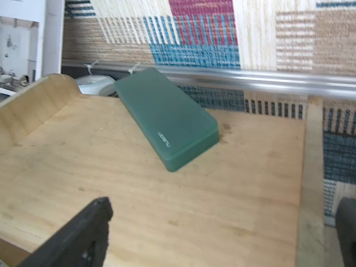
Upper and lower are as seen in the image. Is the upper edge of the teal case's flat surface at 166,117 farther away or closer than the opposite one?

farther away

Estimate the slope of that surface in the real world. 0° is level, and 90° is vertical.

1 degree

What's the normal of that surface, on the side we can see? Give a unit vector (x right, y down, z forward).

[-0.22, -0.72, -0.66]

